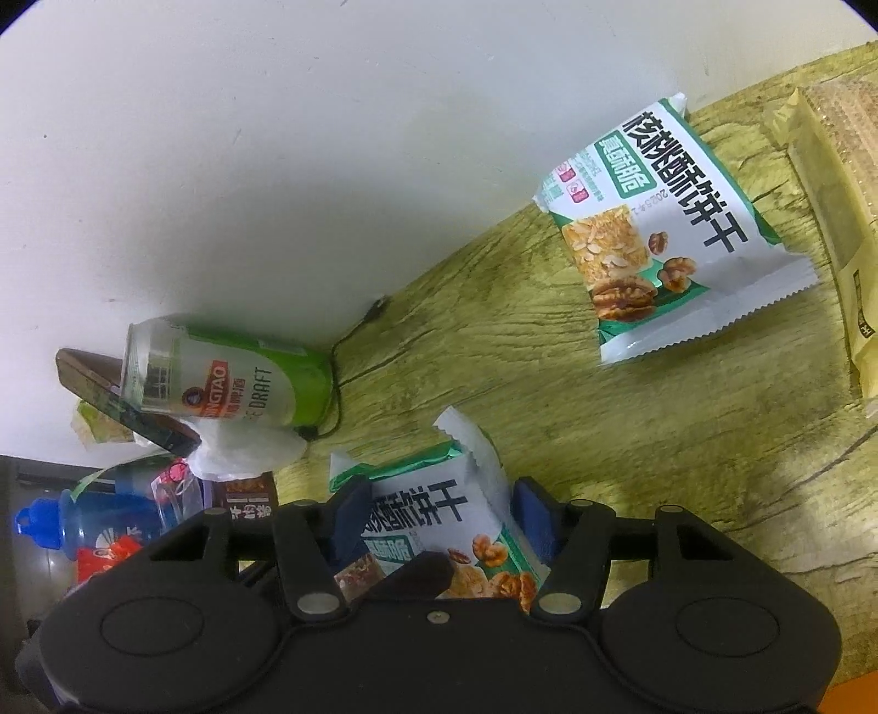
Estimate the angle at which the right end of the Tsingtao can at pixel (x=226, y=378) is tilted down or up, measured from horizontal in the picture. 9 degrees down.
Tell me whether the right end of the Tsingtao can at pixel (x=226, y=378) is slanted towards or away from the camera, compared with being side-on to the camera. Away from the camera.
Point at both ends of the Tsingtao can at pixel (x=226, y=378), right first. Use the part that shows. (x=331, y=394) and (x=123, y=360)
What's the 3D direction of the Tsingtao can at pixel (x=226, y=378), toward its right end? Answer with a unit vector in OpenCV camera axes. x=0.70, y=0.19, z=0.69
